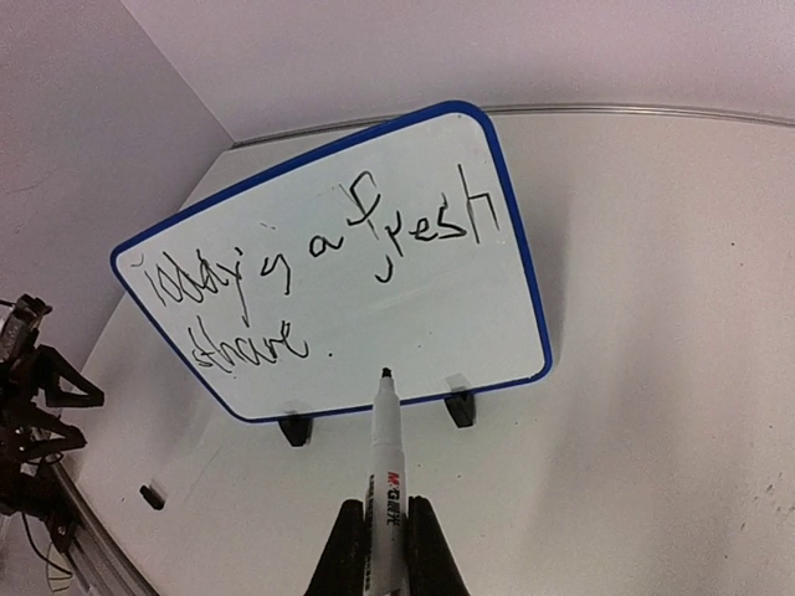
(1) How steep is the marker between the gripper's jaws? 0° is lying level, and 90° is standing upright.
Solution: 26°
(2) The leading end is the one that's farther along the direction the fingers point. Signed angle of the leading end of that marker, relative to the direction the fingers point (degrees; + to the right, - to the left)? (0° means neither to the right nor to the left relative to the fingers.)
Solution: 1
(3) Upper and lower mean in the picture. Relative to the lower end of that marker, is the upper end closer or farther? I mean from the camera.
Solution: Farther
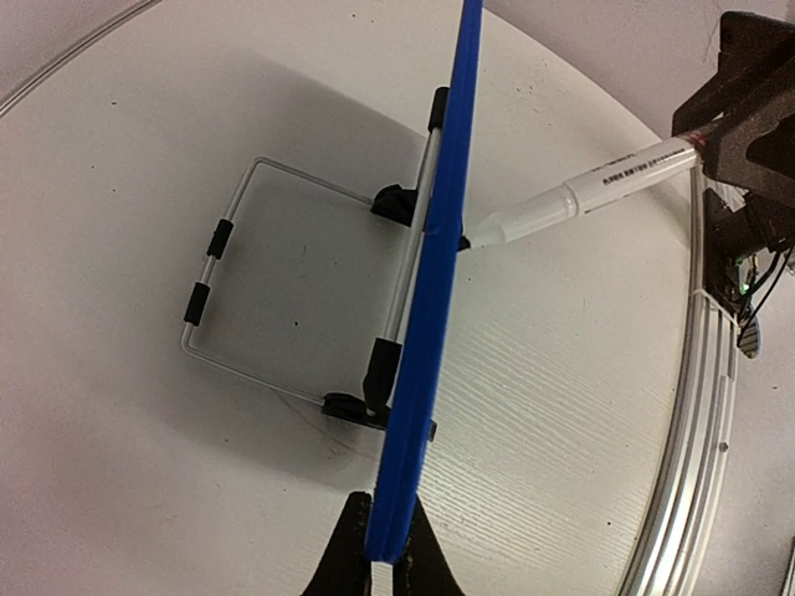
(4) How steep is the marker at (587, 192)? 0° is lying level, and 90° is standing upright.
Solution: 26°
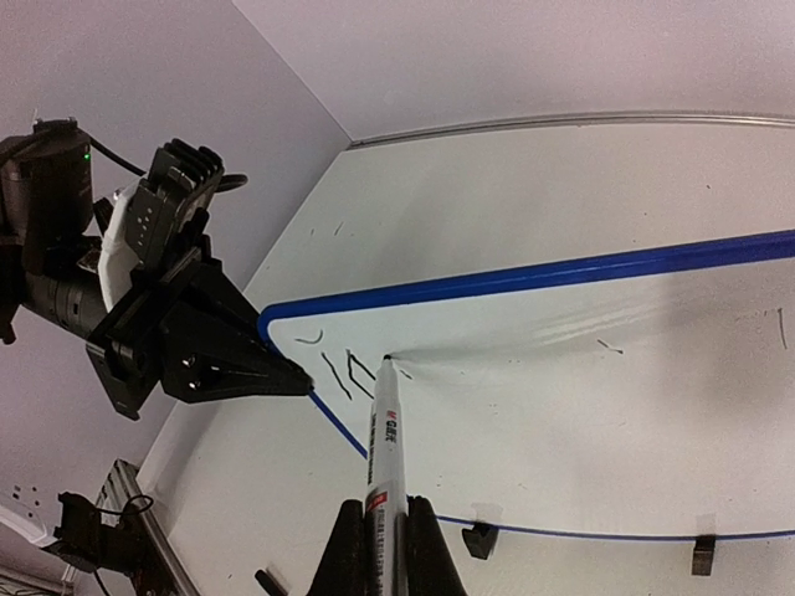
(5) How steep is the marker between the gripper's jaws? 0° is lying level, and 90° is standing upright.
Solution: 25°
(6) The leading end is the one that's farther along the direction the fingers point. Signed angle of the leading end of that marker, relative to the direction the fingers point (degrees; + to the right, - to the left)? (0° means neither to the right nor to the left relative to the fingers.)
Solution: 0
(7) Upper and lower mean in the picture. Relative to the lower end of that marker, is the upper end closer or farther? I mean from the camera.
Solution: Farther
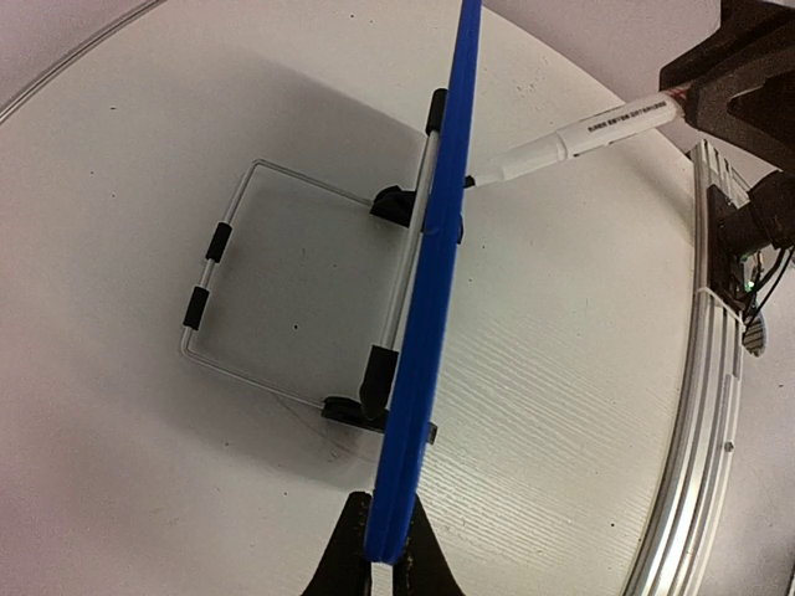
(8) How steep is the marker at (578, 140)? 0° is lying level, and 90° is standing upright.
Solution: 34°
